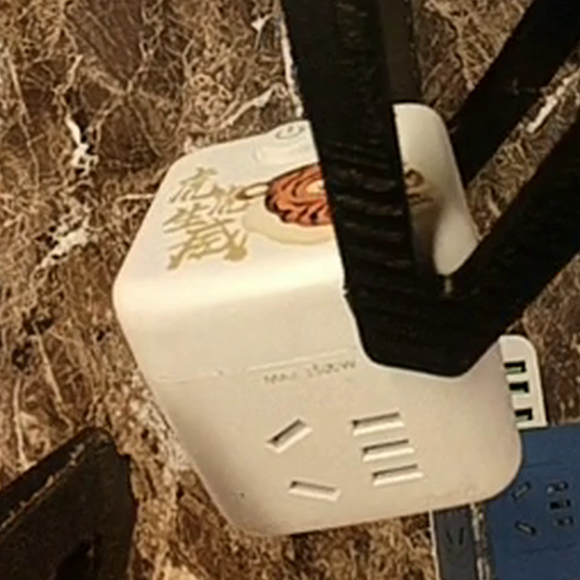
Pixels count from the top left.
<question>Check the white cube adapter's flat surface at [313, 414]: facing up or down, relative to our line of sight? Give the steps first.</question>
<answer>Normal (right, down, forward): (-0.11, 0.53, -0.84)
Result: Down</answer>
